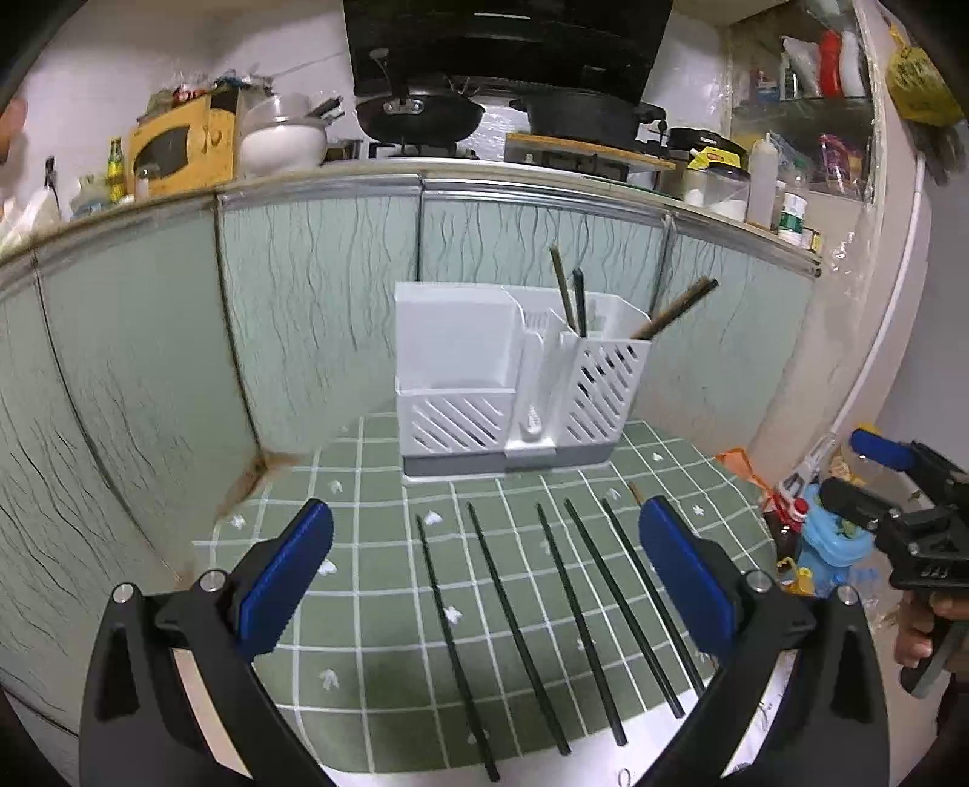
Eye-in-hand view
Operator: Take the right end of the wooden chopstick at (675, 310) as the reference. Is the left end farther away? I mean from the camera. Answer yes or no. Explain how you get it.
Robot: Ends: left (635, 343); right (715, 277)
Axis, right to left (right, down, forward): (-0.50, 0.50, 0.71)
Result: yes
